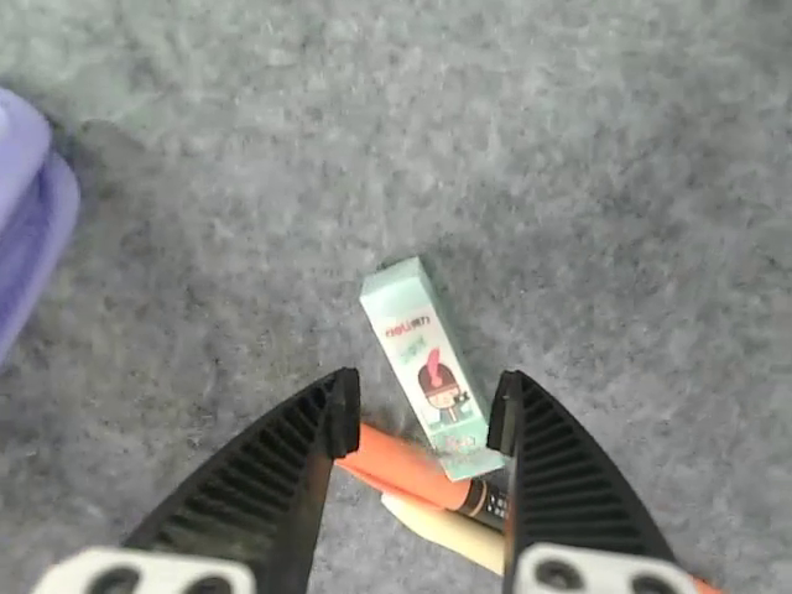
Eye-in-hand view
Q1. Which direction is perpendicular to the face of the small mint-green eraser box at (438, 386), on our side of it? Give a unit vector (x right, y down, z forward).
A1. (-0.01, 0.35, -0.94)

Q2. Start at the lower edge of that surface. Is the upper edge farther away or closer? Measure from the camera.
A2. closer

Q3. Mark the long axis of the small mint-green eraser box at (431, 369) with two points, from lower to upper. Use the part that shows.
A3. (481, 475) and (384, 269)

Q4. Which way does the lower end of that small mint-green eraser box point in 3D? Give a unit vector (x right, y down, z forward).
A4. (0.41, 0.86, 0.30)

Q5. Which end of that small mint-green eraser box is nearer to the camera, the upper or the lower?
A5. upper

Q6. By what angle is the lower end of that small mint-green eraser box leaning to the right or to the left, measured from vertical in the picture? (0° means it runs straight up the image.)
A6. right by 25 degrees

